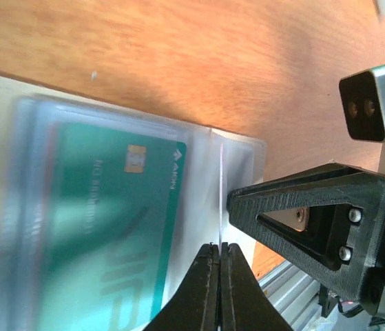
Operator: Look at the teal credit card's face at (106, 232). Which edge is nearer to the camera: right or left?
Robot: left
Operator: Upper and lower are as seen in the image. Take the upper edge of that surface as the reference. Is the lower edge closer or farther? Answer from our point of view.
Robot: farther
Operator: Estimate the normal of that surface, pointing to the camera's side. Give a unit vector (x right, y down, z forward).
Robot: [0.68, 0.13, -0.72]
